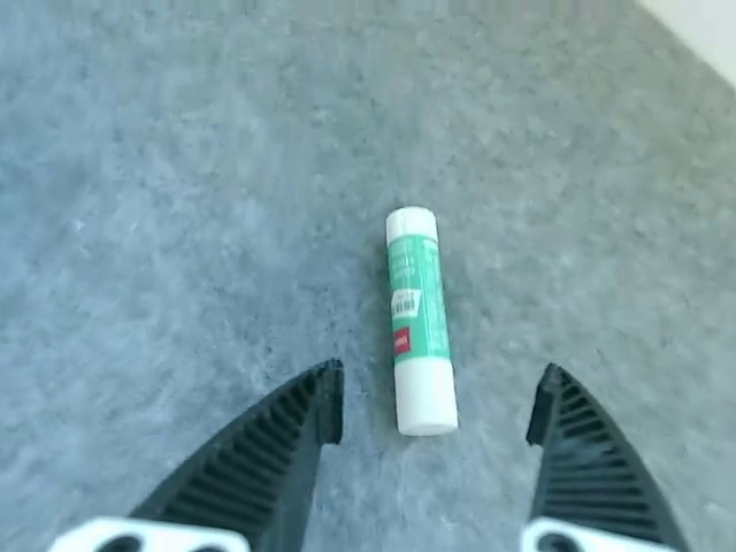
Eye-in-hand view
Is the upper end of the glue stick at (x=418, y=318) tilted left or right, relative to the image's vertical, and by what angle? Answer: left by 4 degrees
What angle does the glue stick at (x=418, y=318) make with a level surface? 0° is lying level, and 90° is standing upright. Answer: 1 degree
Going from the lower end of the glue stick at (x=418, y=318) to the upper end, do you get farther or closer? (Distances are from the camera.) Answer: farther
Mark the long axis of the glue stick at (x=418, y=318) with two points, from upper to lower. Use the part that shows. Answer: (x=409, y=207) and (x=427, y=435)
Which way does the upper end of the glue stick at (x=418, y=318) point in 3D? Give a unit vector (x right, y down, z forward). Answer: (-0.02, -0.88, 0.48)
